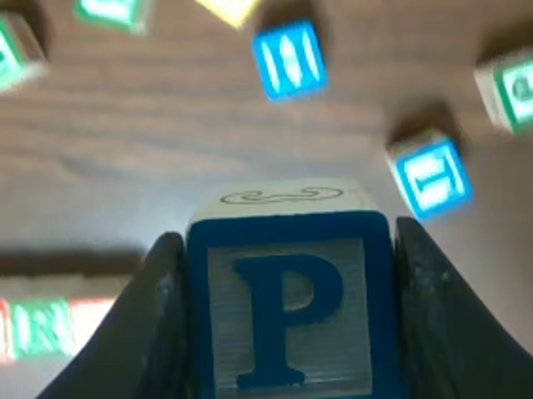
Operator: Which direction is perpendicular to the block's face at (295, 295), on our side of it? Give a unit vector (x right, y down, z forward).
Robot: [-0.02, 0.05, -1.00]
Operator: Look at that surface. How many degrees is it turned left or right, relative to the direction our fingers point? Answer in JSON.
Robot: {"direction": "none", "degrees": 0}
